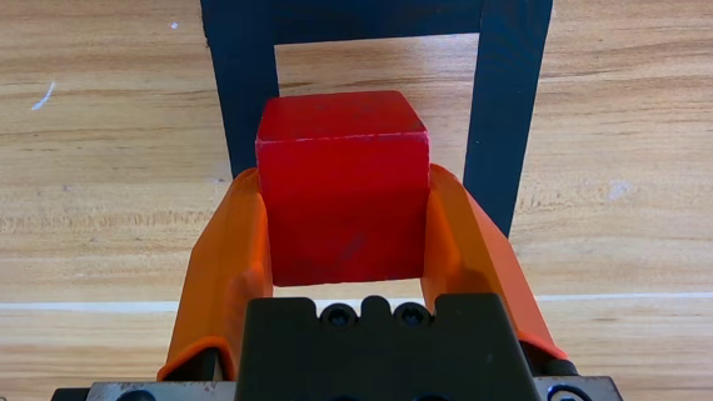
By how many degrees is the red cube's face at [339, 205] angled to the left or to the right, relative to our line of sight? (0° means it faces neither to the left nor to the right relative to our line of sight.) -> right by 3°
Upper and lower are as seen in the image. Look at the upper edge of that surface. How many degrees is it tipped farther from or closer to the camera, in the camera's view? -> closer by 29°
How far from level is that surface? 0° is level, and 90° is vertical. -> 7°
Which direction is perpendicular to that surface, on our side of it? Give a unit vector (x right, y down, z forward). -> [0.08, 0.47, -0.88]
